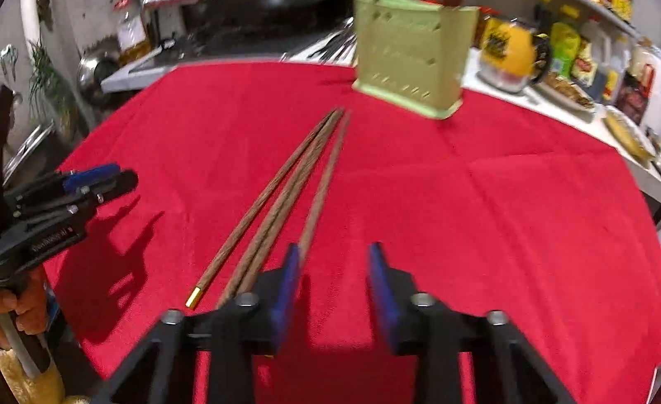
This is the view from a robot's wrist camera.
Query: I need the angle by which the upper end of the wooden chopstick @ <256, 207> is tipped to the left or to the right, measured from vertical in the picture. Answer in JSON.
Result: {"direction": "right", "degrees": 36}
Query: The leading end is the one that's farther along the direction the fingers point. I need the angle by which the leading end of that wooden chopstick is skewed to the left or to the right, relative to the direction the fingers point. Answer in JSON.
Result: {"direction": "right", "degrees": 26}
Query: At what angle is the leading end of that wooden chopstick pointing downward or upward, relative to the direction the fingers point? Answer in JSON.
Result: {"direction": "up", "degrees": 33}
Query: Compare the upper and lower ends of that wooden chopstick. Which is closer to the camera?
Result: the lower end
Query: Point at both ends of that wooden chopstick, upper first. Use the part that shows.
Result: <332, 110> and <188, 307>
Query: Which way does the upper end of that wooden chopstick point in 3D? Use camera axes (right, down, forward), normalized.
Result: x=0.39, y=-0.72, z=0.58
